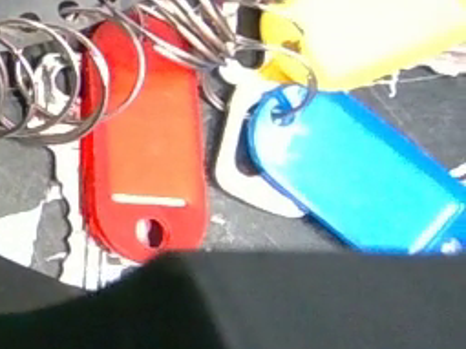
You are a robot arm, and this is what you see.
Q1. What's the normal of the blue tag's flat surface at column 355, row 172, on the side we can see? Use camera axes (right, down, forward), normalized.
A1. (0.48, -0.01, -0.88)

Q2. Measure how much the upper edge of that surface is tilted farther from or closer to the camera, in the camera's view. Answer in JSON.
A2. {"direction": "farther", "degrees": 1}

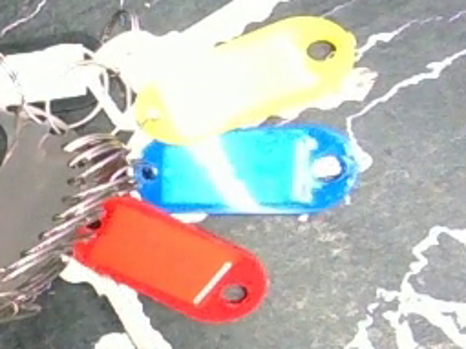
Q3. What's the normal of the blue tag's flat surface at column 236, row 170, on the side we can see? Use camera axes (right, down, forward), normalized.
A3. (0.10, -0.04, -0.99)

